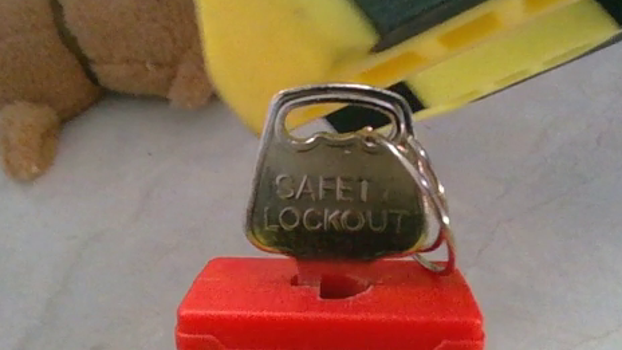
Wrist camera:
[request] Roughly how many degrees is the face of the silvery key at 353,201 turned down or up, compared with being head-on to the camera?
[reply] 7 deg up
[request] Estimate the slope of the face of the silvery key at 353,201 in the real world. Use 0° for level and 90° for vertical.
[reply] 38 deg
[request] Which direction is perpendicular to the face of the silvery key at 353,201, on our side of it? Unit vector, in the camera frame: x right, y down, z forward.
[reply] x=-0.08, y=-0.18, z=-0.98
